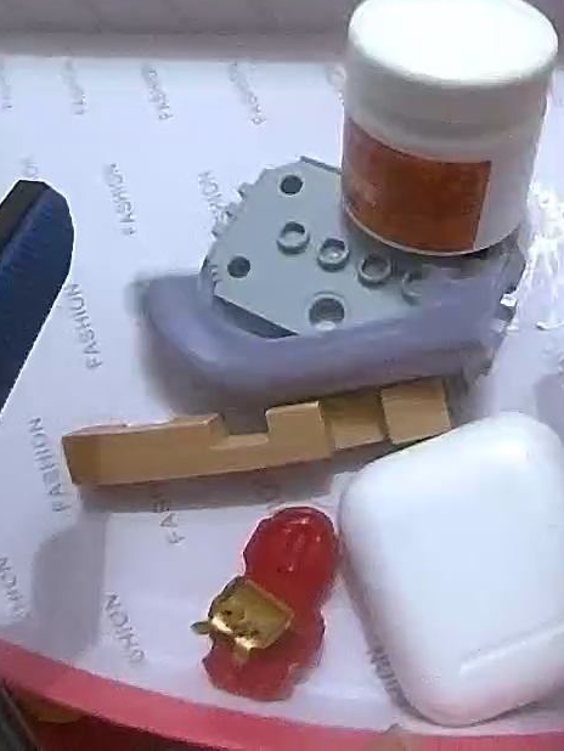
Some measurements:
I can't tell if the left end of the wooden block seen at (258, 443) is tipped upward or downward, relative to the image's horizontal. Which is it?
downward

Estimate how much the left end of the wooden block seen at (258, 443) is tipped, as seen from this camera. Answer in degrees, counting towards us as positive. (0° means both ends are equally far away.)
-13

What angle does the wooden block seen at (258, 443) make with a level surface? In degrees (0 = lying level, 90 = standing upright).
2°

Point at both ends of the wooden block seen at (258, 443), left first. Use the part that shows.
(64, 463) and (450, 404)

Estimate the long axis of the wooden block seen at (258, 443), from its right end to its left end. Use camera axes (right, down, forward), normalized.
[-0.97, 0.20, 0.16]

